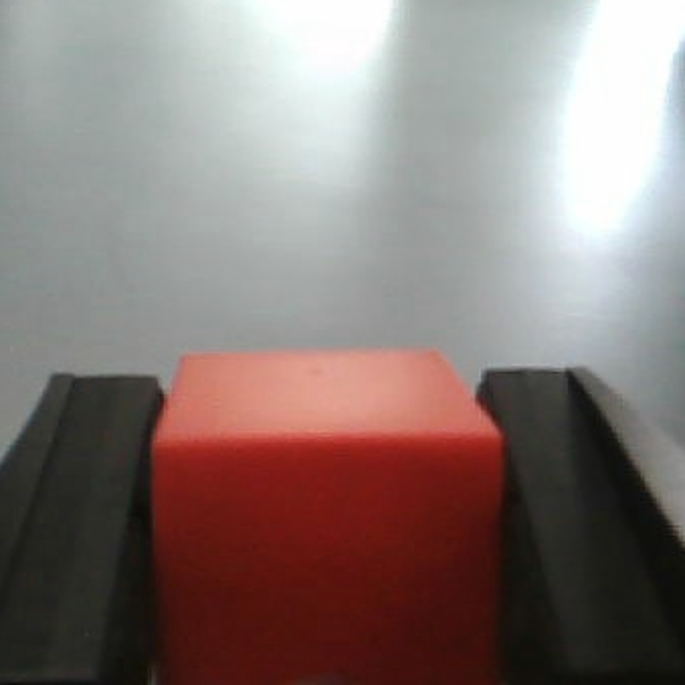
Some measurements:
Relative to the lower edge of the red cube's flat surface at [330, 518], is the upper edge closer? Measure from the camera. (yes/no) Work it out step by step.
Normal (right, down, forward): x=0.09, y=0.41, z=-0.91
Result: yes
